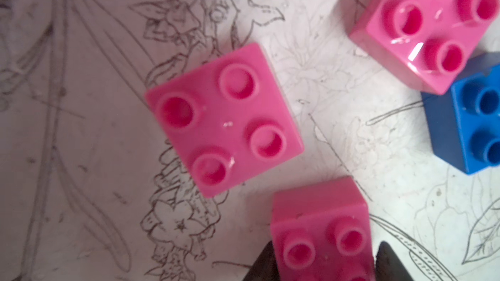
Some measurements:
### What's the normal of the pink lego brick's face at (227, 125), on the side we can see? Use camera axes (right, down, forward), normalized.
x=-0.14, y=0.29, z=-0.95

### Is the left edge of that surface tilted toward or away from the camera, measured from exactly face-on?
Away from the camera.

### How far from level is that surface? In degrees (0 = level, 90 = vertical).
0 degrees.

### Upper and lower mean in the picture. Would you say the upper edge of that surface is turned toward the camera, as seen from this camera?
Yes.

